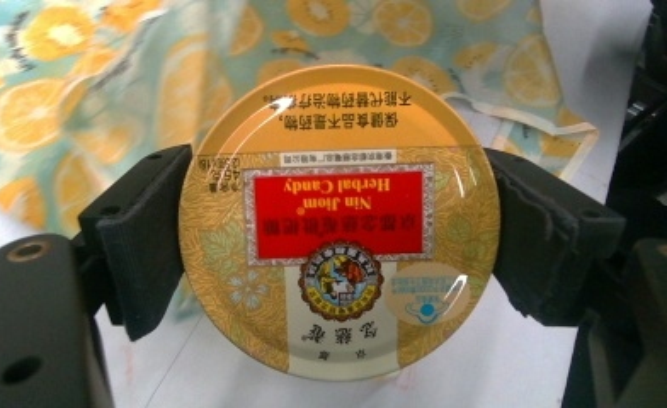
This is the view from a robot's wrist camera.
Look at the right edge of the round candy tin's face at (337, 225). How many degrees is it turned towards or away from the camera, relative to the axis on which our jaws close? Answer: Away from the camera by 2°.
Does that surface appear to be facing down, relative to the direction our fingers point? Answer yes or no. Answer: No.
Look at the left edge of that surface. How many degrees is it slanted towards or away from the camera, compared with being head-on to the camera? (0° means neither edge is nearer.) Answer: Towards the camera by 7°.
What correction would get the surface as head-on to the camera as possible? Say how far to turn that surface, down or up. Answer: Turn it up by 7°.
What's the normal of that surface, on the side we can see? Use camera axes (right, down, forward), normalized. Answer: (0.10, 0.06, -0.99)
